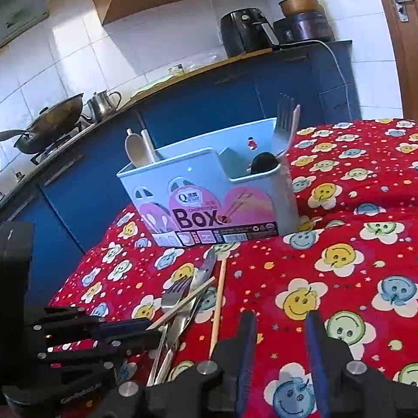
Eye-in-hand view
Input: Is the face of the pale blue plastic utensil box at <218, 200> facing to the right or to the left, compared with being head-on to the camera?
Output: Left
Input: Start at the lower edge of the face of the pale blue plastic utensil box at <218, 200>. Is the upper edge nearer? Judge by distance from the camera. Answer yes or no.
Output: Yes
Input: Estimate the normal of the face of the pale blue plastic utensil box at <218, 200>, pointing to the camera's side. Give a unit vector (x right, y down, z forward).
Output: (-0.32, 0.56, -0.77)
